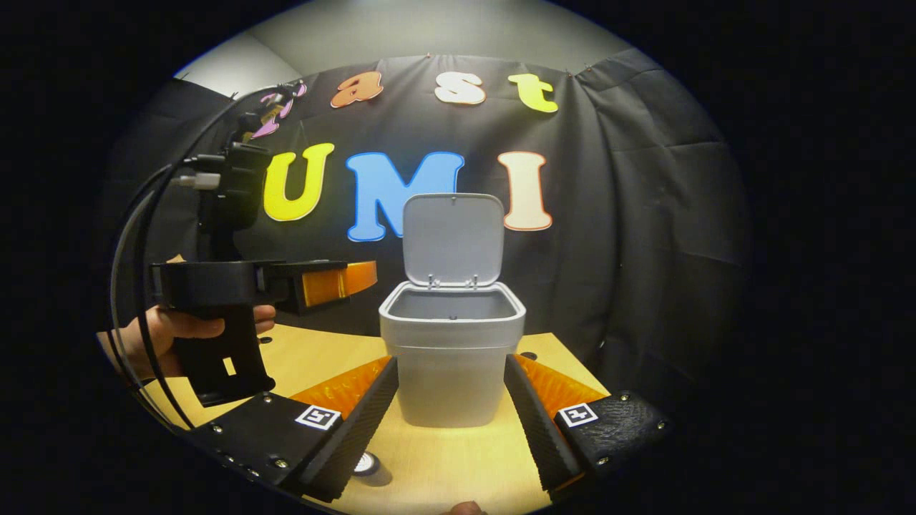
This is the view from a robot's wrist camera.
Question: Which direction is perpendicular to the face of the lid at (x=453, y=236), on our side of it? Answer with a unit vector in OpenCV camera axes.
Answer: x=0.08, y=0.26, z=-0.96

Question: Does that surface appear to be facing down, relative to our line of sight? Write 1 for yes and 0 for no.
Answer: 1

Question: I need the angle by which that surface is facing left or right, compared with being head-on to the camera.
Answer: 3 degrees right

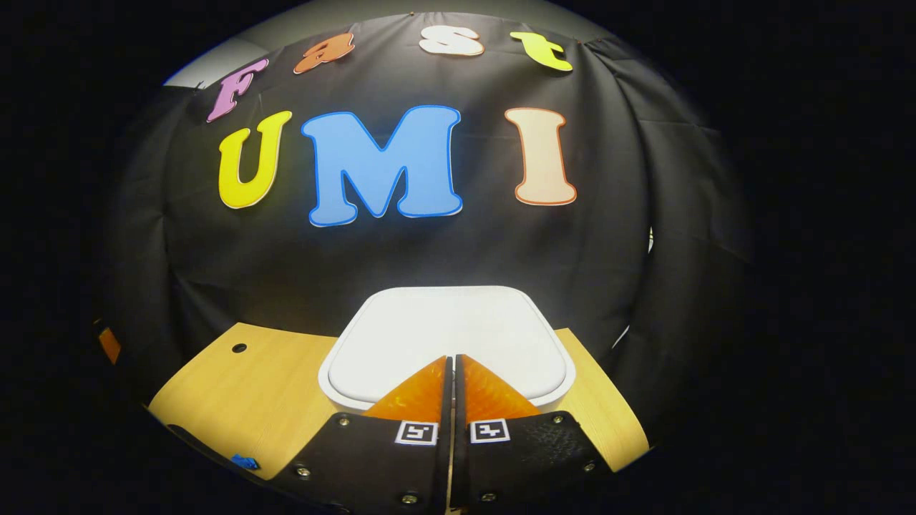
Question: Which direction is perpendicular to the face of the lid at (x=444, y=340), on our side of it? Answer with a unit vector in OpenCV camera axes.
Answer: x=0.01, y=-0.95, z=-0.30

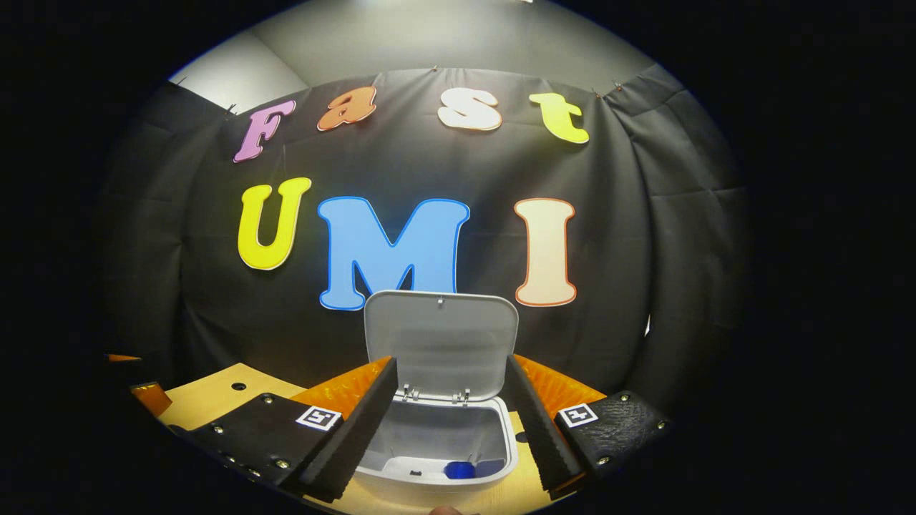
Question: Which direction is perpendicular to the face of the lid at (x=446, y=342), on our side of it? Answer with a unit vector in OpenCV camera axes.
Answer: x=0.02, y=0.12, z=-0.99

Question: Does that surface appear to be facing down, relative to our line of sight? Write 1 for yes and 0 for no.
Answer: 1

